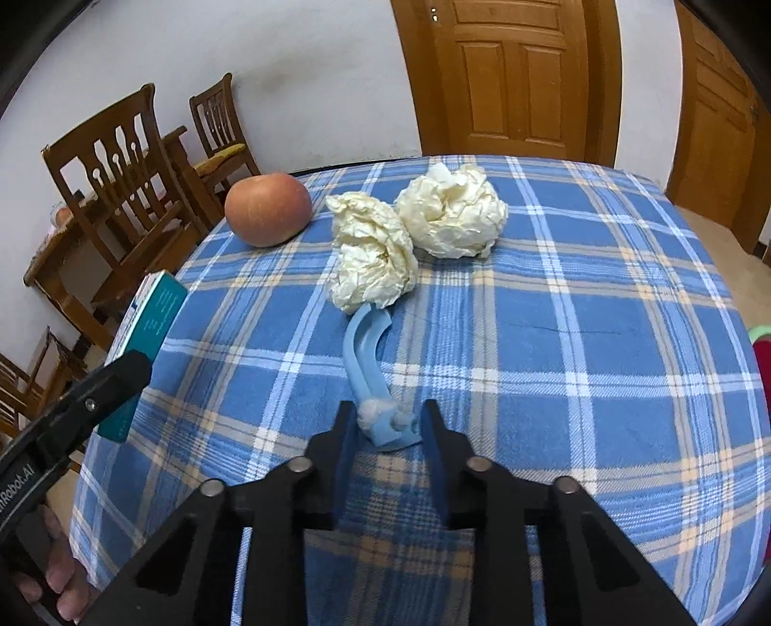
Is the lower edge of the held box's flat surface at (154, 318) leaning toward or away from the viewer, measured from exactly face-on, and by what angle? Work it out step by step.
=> Normal (right, down, forward): (0.78, 0.00, -0.62)
Result: 0°
